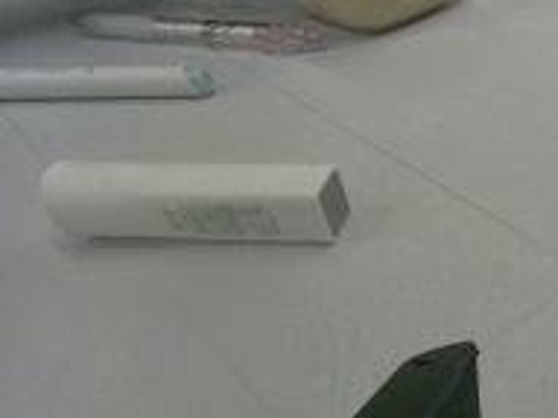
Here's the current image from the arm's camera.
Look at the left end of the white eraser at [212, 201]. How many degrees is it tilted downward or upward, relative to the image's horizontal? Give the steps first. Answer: Ends: left [41, 196]; right [348, 205]
Result: 2 deg upward
